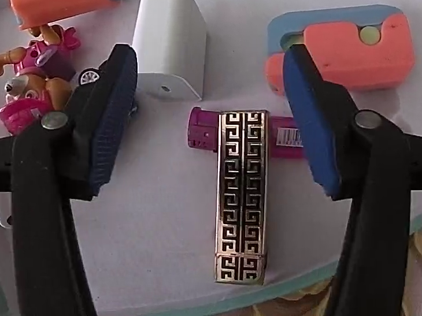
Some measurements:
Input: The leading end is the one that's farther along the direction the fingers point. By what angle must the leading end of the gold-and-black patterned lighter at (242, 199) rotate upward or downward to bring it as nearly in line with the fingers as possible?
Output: turn it down by 47°
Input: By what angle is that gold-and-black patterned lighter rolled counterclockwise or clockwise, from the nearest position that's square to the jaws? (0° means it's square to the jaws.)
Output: 0°
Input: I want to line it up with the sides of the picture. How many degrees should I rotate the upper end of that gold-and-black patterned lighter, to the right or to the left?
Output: 0°
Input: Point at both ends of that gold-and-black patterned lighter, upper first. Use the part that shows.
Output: (241, 111) and (241, 284)
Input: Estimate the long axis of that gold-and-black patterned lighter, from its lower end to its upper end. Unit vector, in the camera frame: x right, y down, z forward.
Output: x=0.00, y=-1.00, z=-0.07
